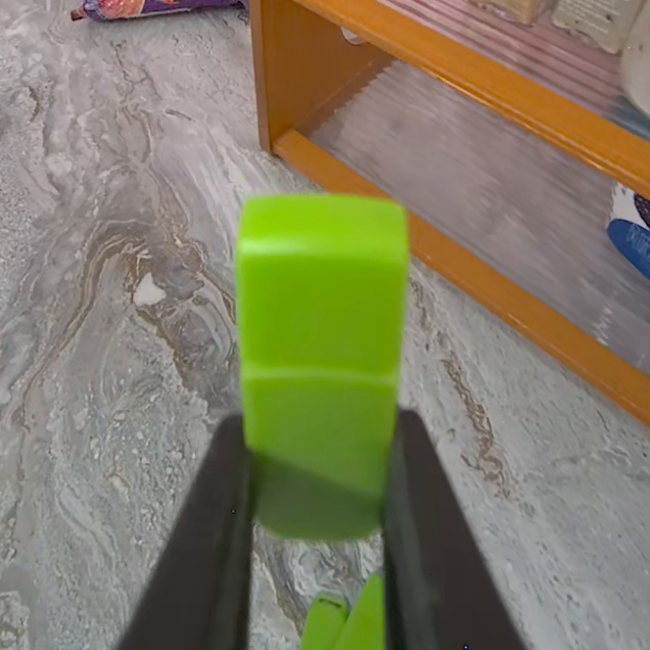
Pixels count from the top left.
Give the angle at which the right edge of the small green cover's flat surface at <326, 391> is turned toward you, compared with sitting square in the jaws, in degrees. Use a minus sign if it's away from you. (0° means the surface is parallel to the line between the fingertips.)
4
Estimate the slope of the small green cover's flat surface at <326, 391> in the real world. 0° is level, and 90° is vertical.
76°
